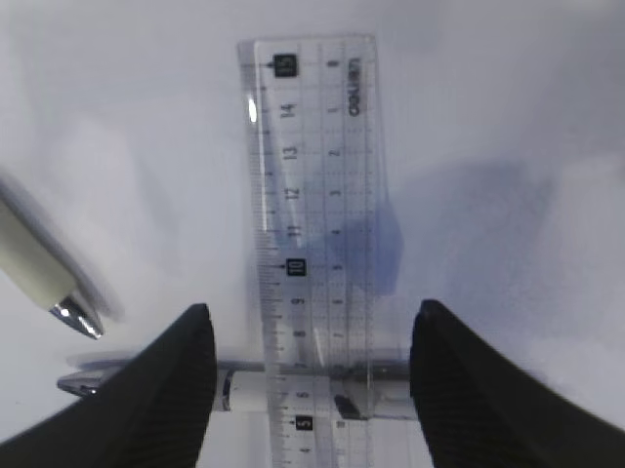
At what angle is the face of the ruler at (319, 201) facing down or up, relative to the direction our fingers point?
1 degree down

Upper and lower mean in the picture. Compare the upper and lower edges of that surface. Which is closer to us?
The upper edge

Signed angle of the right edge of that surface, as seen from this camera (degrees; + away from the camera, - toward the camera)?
-6

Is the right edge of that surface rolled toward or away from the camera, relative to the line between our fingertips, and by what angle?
7 degrees toward the camera

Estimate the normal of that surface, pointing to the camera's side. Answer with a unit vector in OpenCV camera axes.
[-0.10, 0.47, -0.88]

